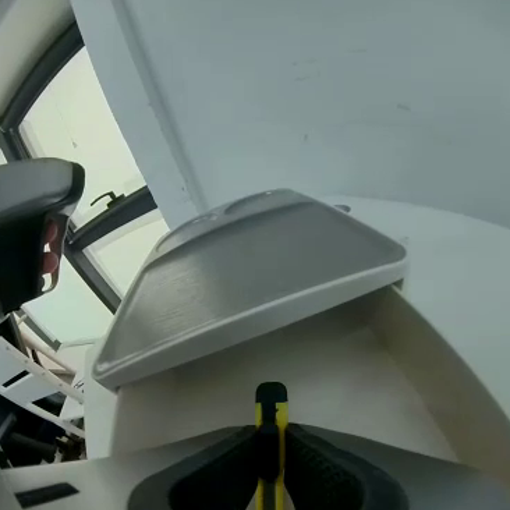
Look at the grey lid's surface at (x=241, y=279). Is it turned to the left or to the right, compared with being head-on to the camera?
to the left

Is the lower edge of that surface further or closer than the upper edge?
closer

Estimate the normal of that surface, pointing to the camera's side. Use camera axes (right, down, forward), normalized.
(-0.29, -0.85, -0.44)

